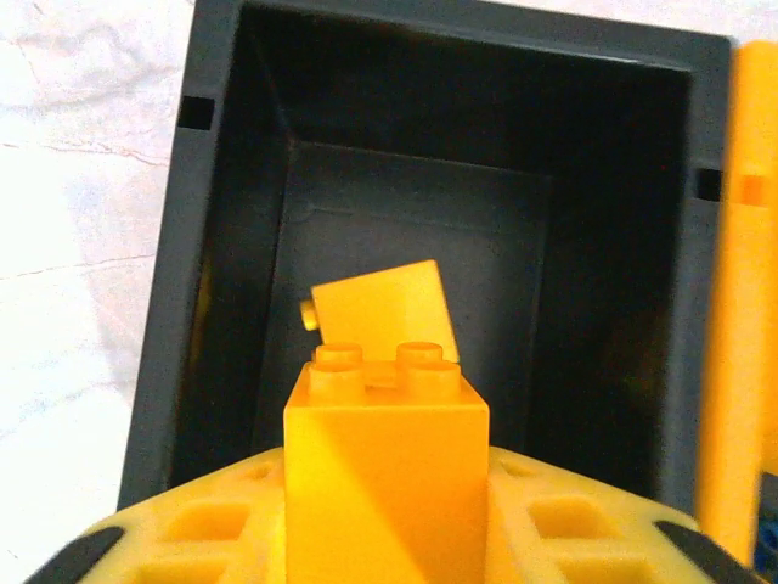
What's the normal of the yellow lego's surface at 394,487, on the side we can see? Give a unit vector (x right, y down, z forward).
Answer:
(0.08, 0.04, -1.00)
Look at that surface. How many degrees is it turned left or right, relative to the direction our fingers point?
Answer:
4° right
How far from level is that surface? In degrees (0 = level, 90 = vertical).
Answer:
6°
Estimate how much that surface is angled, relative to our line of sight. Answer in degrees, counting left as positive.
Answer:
-6
